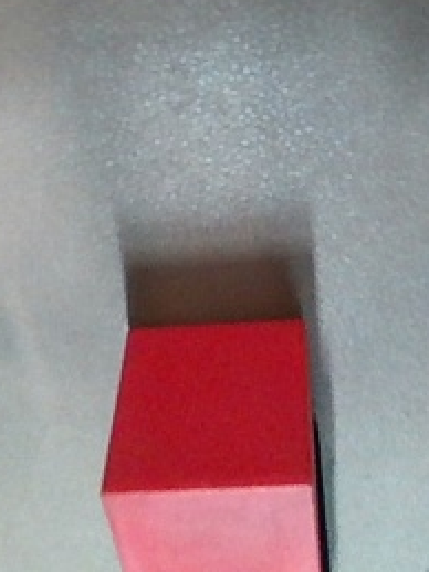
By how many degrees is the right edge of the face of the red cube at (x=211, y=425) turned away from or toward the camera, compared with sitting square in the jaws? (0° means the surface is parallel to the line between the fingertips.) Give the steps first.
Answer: Normal (right, down, forward): x=-0.07, y=-0.68, z=-0.73
Line between the fingertips: x=1.00, y=-0.01, z=-0.05
Result: Toward the camera by 2°.
